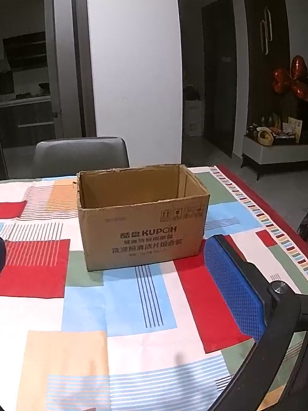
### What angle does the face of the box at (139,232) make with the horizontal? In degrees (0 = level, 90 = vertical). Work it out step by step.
Normal (right, down, forward): x=0.26, y=0.54, z=-0.80
Up: x=0.03, y=-0.85, z=-0.53
Result: 88°

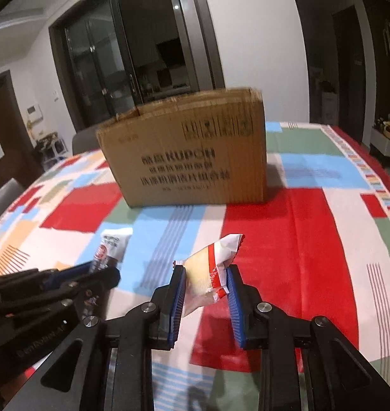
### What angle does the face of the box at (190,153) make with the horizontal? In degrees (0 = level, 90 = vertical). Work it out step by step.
Normal (right, down, forward): x=-0.21, y=0.65, z=-0.73
Up: x=-0.22, y=-0.77, z=-0.60
Result: 89°

